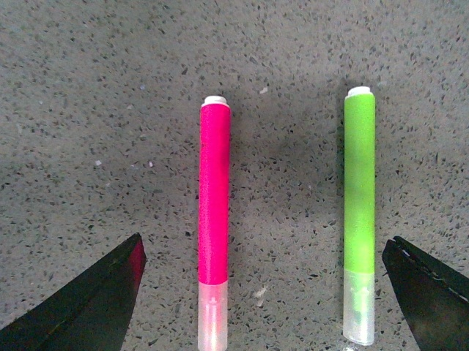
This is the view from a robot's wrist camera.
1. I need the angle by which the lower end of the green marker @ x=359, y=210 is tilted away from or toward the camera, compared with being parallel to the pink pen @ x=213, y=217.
toward the camera by 1 degree
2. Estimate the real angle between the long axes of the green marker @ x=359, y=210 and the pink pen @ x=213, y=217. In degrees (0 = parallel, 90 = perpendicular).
1 degree
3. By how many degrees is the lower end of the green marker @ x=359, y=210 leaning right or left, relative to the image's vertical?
0 degrees
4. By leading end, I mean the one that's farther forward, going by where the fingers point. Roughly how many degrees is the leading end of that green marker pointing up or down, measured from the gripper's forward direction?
up by 57 degrees
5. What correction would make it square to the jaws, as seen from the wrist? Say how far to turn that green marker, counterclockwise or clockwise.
0 degrees
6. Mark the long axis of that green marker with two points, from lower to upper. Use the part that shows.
x=359, y=344 and x=359, y=86
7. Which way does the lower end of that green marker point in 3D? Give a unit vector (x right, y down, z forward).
[-0.02, 1.00, -0.07]
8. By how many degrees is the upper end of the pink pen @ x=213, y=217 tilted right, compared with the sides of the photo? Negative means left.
1
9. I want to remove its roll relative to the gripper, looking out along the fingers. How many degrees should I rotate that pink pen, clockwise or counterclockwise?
0 degrees
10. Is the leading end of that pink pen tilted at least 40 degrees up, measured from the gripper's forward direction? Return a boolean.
true
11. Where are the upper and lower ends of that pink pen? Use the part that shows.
x=216, y=96 and x=211, y=350
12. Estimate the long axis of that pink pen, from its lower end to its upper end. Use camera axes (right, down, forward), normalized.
[0.02, -1.00, 0.05]
